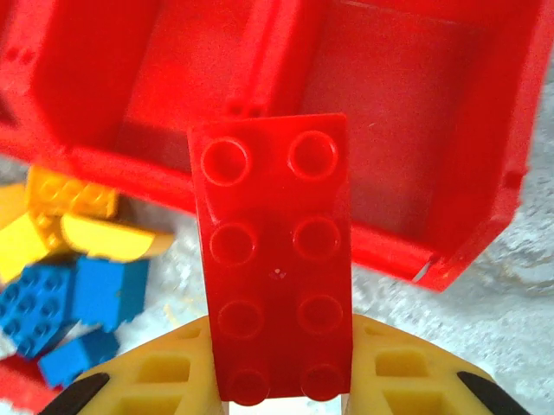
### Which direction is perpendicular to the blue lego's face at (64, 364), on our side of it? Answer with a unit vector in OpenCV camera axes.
x=-0.13, y=-0.07, z=-0.99

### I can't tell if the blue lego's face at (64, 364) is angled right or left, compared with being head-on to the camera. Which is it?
Left.

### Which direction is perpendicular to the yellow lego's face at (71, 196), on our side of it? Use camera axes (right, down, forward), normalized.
x=-0.13, y=-0.07, z=-0.99

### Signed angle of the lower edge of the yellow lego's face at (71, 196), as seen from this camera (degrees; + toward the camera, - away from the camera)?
7

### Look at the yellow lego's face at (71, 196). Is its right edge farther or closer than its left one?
Closer.

